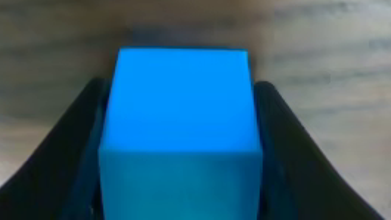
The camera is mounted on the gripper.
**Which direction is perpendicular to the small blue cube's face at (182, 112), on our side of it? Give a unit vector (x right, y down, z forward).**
(0.03, -0.70, -0.72)

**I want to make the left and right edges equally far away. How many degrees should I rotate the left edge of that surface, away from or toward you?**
turn it 1 degree away from me

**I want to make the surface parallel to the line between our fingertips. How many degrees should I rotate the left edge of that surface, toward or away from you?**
turn it 1 degree toward me

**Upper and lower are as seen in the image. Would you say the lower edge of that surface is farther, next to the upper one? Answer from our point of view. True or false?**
false

